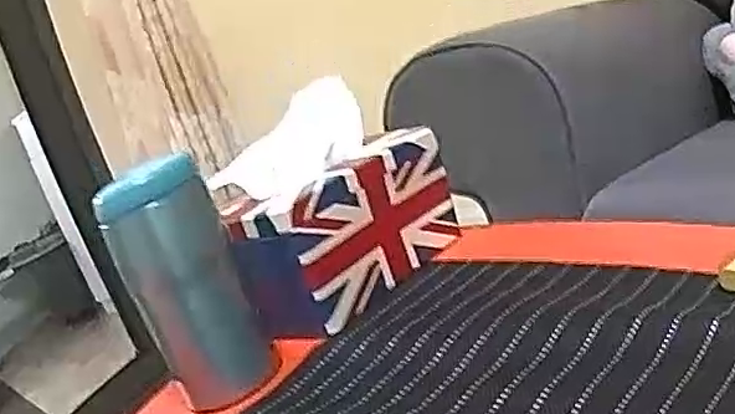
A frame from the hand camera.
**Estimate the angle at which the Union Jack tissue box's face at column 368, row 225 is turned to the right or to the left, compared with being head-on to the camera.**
48 degrees to the right.

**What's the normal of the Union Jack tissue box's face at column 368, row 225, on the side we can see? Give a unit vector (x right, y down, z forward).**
(0.74, -0.06, -0.67)

